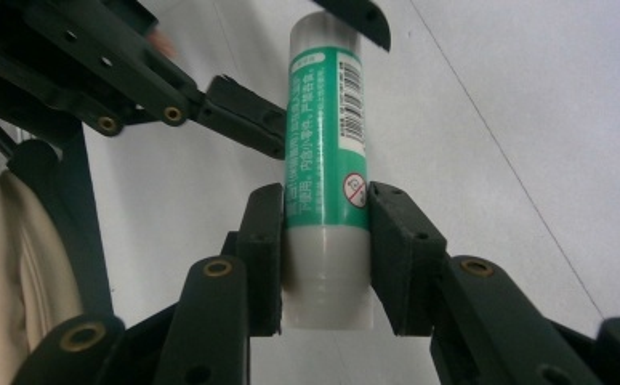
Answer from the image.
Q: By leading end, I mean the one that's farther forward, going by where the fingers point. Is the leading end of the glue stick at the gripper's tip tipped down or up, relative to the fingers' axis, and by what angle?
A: up by 61 degrees
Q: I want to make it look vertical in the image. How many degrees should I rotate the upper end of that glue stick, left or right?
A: 0 degrees
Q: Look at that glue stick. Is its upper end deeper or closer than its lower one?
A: deeper
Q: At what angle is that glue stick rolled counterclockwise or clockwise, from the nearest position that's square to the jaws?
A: clockwise by 1 degree
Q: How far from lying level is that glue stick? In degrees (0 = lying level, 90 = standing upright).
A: 1 degree
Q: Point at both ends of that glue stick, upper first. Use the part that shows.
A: (326,12) and (328,329)
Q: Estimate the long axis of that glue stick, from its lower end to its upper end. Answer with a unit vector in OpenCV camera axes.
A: [0.01, -0.98, 0.20]
